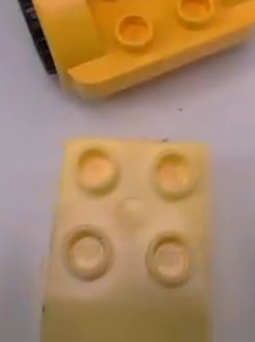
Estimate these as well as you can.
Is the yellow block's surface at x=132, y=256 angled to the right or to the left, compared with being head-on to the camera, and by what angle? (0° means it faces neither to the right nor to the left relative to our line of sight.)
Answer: 1 degree to the right
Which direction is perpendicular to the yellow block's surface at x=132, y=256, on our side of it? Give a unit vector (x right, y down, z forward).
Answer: [0.02, -0.23, -0.97]
